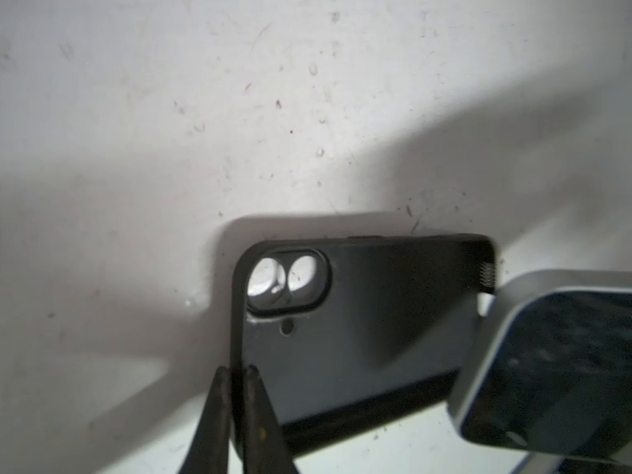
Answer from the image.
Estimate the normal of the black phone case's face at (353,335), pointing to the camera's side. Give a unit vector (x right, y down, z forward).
[0.60, 0.19, -0.78]
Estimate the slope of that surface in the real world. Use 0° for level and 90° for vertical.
2 degrees.
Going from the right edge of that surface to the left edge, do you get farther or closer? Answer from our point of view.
Closer.
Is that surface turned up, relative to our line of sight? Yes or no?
No.
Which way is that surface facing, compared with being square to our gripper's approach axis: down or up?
Up.
